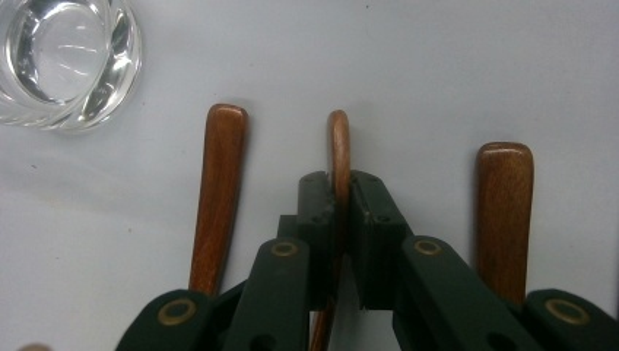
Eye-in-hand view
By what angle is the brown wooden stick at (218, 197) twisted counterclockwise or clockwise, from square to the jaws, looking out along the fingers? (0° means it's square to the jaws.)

9 deg clockwise.

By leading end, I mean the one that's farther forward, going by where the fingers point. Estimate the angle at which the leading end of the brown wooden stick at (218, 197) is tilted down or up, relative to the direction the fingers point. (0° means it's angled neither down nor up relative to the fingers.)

73 deg up.

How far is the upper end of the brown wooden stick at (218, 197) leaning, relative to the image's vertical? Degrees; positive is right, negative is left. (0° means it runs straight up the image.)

8

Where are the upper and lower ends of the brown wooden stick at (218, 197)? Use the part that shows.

(231, 105) and (204, 294)

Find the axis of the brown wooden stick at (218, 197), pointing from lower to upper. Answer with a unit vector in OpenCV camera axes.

x=0.15, y=-0.99, z=-0.01

